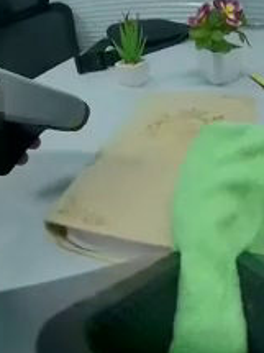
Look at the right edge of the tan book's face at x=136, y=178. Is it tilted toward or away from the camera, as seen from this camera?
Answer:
toward the camera
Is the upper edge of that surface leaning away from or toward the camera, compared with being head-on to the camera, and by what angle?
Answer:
away from the camera by 48°
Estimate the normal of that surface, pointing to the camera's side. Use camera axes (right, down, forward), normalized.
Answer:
(-0.26, -0.72, -0.64)
